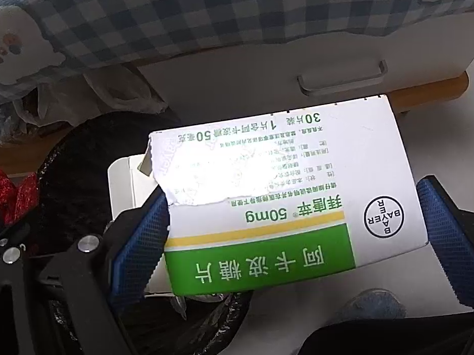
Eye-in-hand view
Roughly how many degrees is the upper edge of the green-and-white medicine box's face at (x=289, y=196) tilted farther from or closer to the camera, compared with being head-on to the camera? farther from the camera by 5 deg
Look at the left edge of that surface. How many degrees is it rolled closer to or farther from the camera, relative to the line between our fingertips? closer to the camera by 4 deg
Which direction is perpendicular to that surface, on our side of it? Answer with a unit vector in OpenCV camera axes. x=-0.13, y=-0.14, z=-0.98
